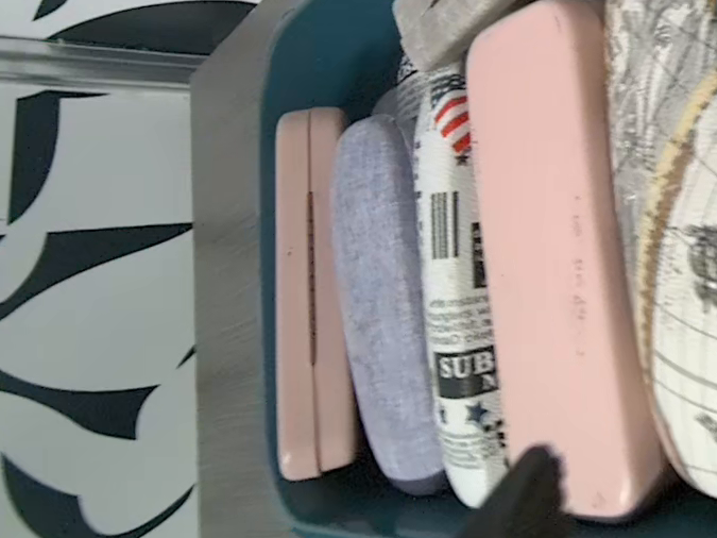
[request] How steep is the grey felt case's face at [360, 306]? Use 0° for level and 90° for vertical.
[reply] 12°.
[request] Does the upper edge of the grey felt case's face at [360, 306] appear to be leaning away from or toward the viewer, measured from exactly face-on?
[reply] Toward.
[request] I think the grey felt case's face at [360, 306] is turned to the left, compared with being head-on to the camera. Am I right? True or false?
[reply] True.
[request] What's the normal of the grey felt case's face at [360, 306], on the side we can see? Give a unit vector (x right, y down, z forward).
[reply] x=-0.83, y=0.16, z=-0.54
